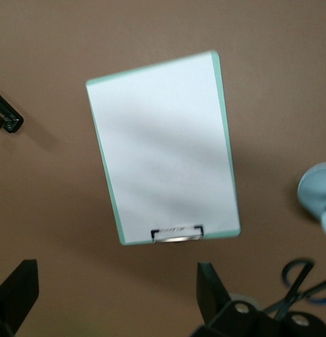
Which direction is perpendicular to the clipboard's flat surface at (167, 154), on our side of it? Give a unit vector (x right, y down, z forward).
x=-0.11, y=0.22, z=-0.97
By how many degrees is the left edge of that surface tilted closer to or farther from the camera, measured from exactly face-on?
5 degrees farther from the camera.
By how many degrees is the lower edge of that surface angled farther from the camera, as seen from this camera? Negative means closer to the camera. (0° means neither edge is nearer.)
10
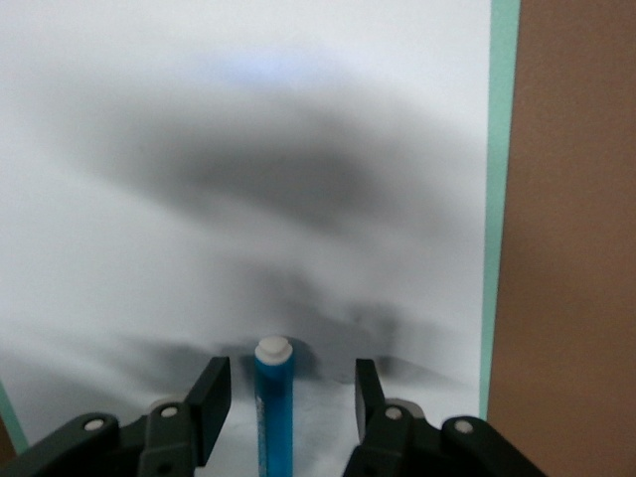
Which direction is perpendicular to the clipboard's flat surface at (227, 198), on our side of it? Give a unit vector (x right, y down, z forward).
x=0.02, y=0.31, z=-0.95
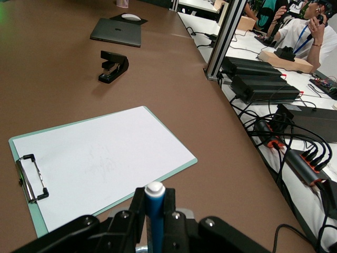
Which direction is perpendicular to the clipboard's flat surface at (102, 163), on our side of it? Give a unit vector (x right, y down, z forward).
x=0.22, y=-0.76, z=-0.62
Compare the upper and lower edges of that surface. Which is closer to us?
The lower edge.
